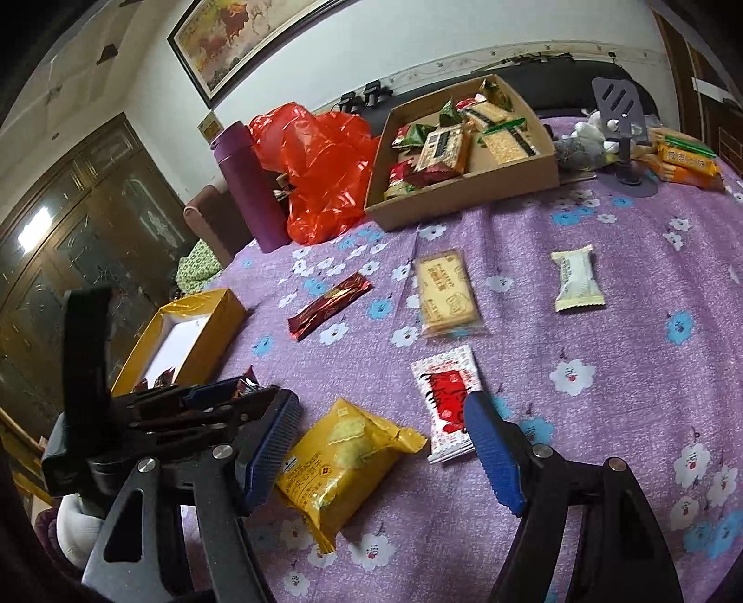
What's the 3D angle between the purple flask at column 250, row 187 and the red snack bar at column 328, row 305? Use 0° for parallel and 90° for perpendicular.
79°.
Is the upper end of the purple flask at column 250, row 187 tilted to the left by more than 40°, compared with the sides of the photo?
Nope.
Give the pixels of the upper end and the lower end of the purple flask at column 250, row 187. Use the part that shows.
column 224, row 127 and column 279, row 247
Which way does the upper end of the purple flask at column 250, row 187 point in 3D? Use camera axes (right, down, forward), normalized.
x=-0.31, y=-0.78, z=-0.54
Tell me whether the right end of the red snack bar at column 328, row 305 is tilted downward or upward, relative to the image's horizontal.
Up.
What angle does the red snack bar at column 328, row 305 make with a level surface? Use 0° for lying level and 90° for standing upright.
1°.
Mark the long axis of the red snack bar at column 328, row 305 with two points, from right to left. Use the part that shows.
column 367, row 277 and column 290, row 333
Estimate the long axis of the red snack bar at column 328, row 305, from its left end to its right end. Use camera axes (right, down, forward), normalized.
x=0.81, y=-0.58, z=0.03
